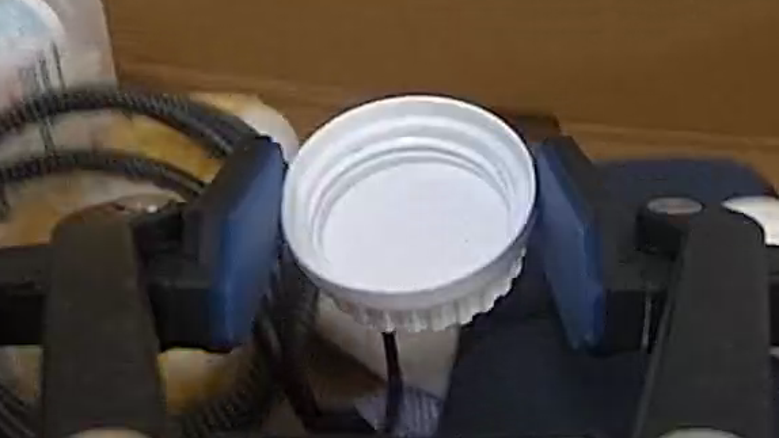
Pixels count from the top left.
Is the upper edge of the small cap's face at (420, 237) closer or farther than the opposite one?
Farther.
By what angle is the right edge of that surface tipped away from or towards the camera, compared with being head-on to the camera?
Towards by 8 degrees.
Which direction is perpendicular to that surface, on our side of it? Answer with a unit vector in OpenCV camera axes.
x=-0.14, y=-0.57, z=-0.81
